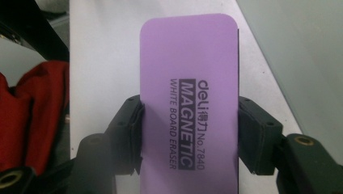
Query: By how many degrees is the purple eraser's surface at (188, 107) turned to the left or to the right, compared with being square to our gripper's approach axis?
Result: to the left by 10 deg
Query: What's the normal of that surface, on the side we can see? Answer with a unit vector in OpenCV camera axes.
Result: (-0.16, -0.01, -0.99)
